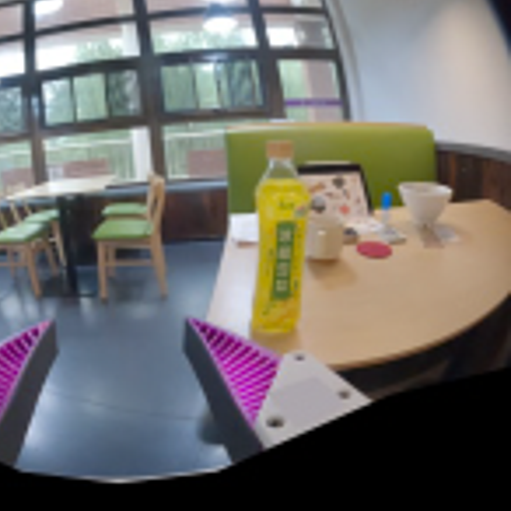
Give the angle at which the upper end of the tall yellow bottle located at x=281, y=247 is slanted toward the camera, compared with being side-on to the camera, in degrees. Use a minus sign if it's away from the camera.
20
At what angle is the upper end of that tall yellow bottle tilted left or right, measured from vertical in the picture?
right by 3 degrees
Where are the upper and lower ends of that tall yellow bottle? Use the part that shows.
x=282, y=158 and x=272, y=335
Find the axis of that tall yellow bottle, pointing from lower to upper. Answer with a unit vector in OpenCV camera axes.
(0.02, -0.94, -0.34)
